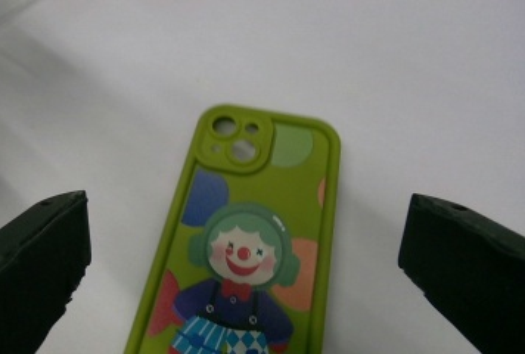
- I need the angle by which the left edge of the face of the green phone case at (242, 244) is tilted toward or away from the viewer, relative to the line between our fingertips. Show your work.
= Normal (right, down, forward): [0.06, -0.43, -0.90]
Line between the fingertips: [0.99, 0.01, 0.16]
Result: 5° away
